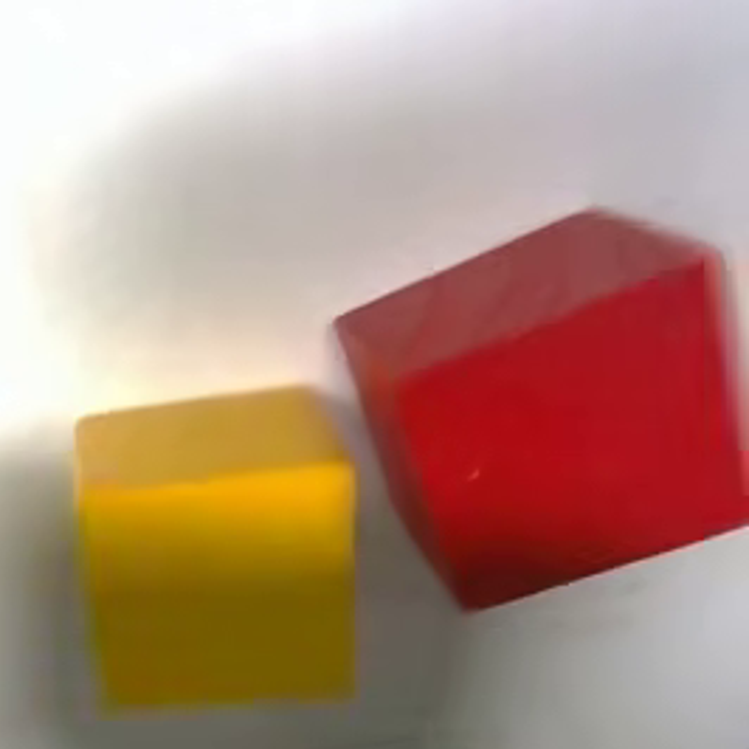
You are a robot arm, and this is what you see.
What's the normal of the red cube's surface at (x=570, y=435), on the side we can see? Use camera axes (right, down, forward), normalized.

(0.23, 0.25, -0.94)

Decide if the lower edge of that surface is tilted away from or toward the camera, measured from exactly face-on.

away

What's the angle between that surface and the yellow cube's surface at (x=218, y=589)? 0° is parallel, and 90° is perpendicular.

2°

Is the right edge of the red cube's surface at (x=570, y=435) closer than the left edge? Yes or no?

no

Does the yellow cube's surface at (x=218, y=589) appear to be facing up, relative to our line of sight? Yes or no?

no

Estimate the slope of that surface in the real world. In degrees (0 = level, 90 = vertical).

4°

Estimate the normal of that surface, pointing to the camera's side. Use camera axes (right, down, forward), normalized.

(0.23, 0.22, -0.95)

